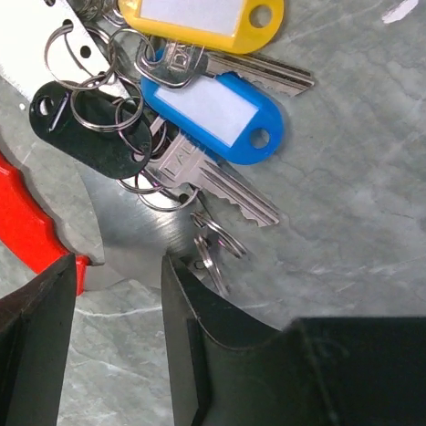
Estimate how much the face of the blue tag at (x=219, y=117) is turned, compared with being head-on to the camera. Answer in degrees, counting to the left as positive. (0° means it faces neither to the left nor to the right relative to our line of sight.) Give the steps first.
Normal (right, down, forward): [-0.14, 0.26, -0.96]
Result: 7
